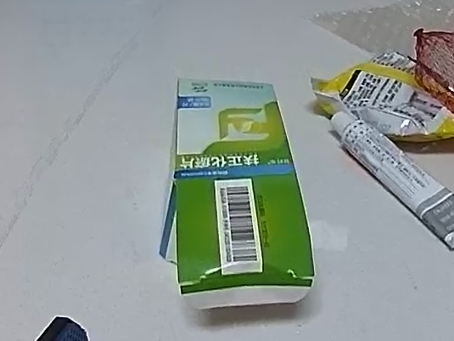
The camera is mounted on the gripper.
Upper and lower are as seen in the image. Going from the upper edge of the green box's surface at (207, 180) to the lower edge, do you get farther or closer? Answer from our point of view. Closer.
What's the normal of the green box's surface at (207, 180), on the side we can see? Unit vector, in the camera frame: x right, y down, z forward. (0.01, -0.75, -0.67)
